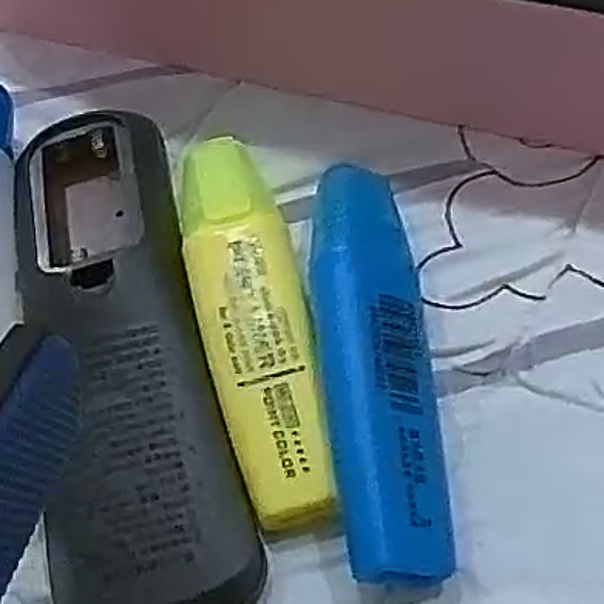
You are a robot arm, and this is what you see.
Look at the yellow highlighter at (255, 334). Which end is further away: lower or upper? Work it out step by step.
Ends: lower (303, 527); upper (212, 139)
Axis, upper to lower (right, down, forward): (0.22, 0.82, -0.53)
Result: the upper end
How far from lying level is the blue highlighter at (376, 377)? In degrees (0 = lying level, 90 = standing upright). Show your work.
Ends: upper (348, 163); lower (405, 589)
Axis, lower to upper (right, down, forward): (-0.06, -0.82, 0.56)
Up: (-0.17, -0.56, -0.81)
Result: 0°
